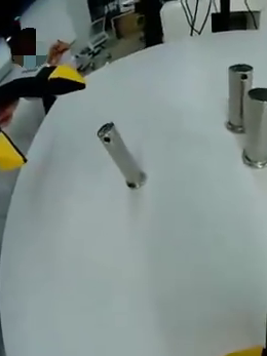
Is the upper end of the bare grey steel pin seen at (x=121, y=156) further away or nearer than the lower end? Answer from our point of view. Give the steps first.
Ends: upper (x=103, y=125); lower (x=141, y=186)
Axis, lower to upper (right, down, forward): x=-0.43, y=-0.58, z=-0.69
Result: Nearer.
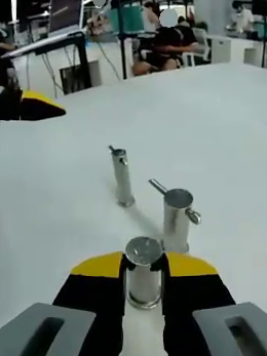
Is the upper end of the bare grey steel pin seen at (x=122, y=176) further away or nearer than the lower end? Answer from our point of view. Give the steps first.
Ends: upper (x=117, y=144); lower (x=126, y=207)
Axis, lower to upper (right, down, forward): x=-0.08, y=-0.77, z=-0.64
Result: Nearer.
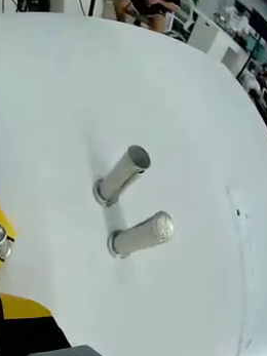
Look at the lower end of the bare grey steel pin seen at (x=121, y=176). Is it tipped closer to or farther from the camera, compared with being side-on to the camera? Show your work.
Ends: lower (x=97, y=200); upper (x=144, y=150)
Axis, upper to lower (right, down, forward): x=-0.52, y=0.47, z=0.71
Result: Farther.
